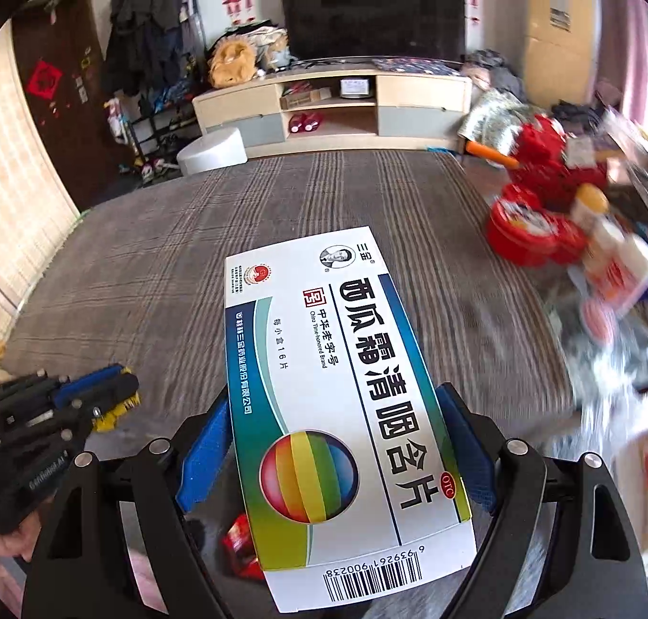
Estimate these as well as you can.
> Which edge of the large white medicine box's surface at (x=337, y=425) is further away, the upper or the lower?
upper
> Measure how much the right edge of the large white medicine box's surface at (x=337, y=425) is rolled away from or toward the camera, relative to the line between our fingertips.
2 degrees toward
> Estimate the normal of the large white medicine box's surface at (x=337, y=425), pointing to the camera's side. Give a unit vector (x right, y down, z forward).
x=-0.07, y=-0.55, z=-0.83
